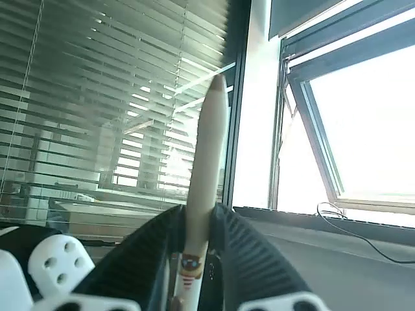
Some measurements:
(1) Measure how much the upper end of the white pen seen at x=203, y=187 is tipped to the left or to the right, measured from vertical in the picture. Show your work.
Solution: Ends: upper x=220, y=74; lower x=184, y=310
Result: 9° right
